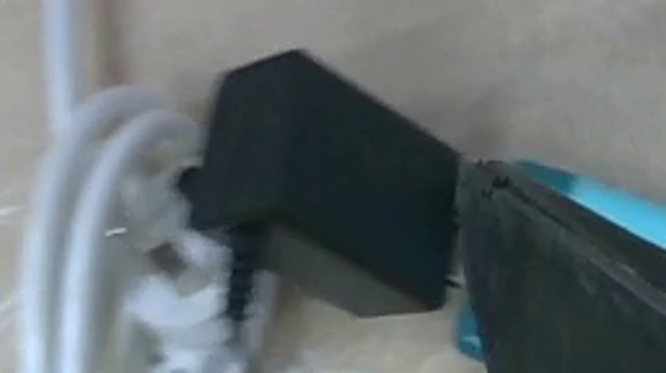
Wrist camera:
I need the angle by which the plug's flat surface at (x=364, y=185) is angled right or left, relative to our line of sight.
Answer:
Right by 48 degrees
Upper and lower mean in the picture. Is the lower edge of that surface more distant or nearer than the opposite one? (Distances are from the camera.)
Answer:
Nearer
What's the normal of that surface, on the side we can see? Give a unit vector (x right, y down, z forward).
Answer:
[0.71, -0.21, -0.68]
